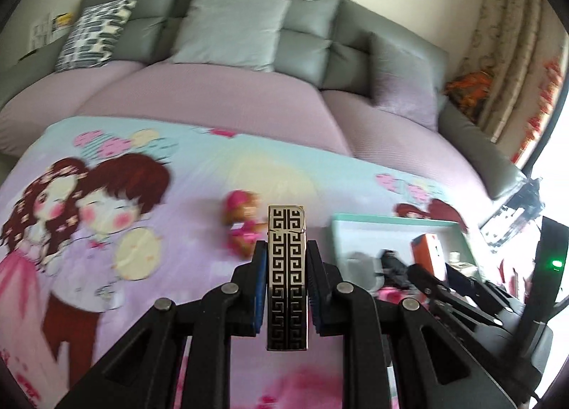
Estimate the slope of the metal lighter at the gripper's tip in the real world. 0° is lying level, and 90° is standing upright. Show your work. Ends: upper (285, 205); lower (288, 351)
Axis, lower to upper (right, down, forward): [-0.02, -0.90, 0.44]
Up: [0.25, -0.63, -0.74]
Result: 14°
